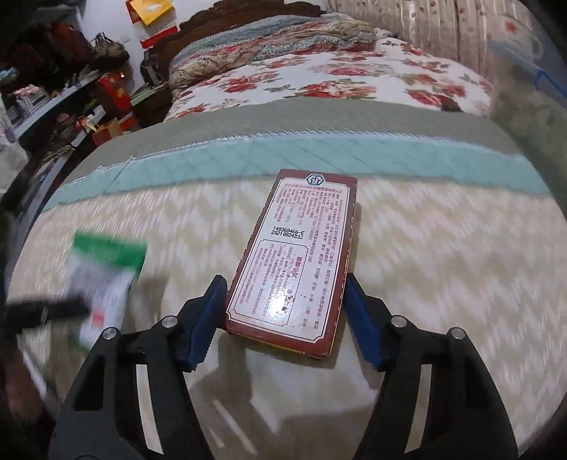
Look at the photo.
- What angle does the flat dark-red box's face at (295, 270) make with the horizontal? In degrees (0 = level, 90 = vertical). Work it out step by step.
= Normal (right, down, forward): [-0.15, -0.58, -0.80]
Up: [-0.13, -0.60, -0.79]
Result: 1 deg
